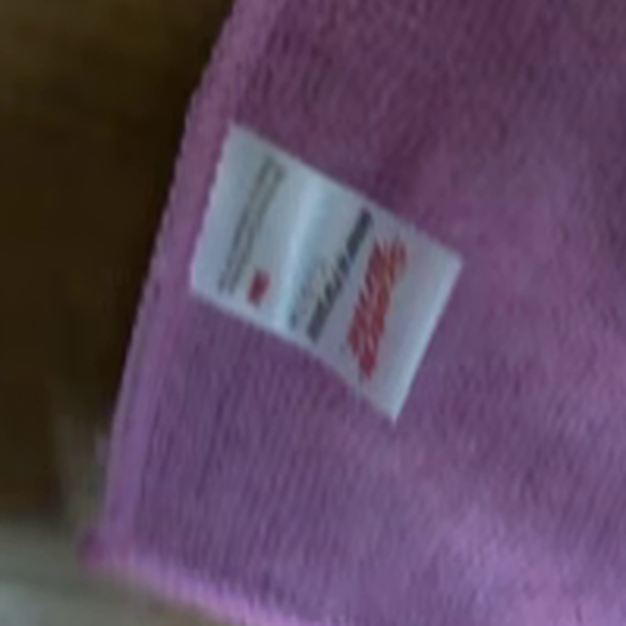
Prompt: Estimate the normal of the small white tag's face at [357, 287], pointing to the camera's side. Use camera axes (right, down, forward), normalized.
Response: [0.10, 0.12, -0.99]

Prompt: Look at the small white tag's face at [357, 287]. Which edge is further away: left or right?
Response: the right edge

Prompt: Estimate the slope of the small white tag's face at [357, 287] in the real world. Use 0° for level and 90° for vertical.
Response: 7 degrees

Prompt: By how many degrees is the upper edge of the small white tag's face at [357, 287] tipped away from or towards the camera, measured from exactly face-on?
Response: 6 degrees towards the camera

